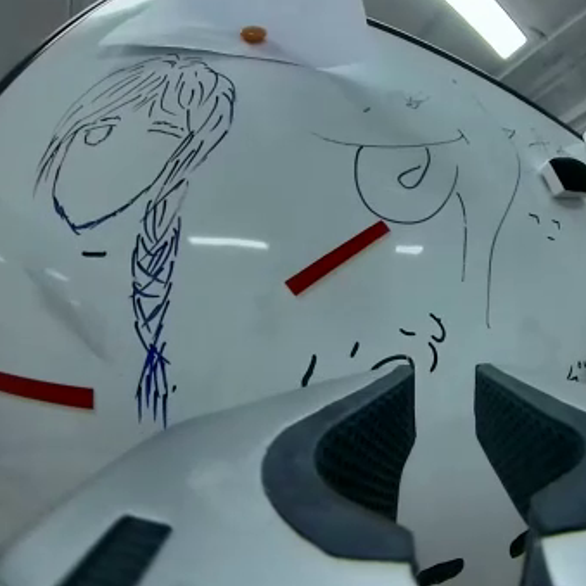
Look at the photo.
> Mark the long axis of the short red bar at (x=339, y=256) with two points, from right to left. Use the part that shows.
(x=386, y=224) and (x=290, y=290)
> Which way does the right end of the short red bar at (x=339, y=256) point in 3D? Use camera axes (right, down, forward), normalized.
(0.80, -0.58, 0.17)
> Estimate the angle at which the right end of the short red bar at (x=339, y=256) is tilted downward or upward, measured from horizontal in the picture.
Up by 34 deg.
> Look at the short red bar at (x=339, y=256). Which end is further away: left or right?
Right.
